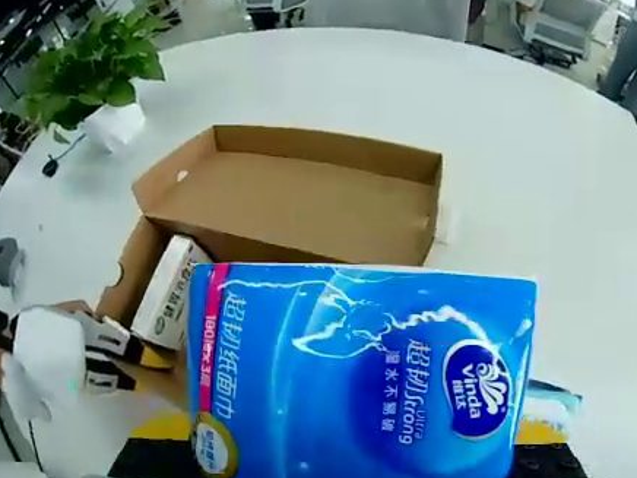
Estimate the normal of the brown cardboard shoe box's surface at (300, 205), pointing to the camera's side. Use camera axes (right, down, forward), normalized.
[-0.03, -0.74, -0.67]
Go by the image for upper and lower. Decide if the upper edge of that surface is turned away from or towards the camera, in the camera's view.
Away.
